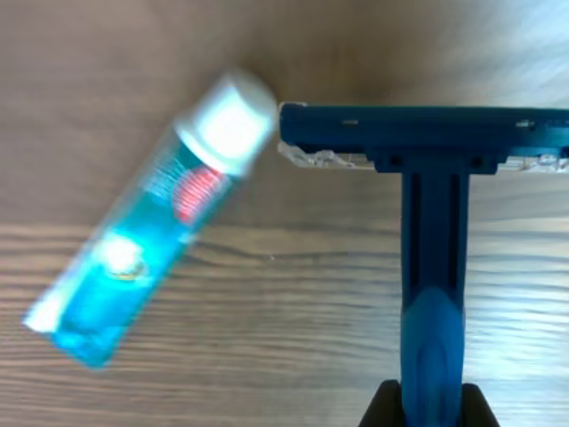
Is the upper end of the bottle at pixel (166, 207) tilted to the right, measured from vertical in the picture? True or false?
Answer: True
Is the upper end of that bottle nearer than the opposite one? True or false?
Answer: True
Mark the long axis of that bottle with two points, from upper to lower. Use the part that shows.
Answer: (261, 82) and (54, 353)
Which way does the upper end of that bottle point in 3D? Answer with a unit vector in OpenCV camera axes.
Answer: x=0.57, y=-0.65, z=-0.50
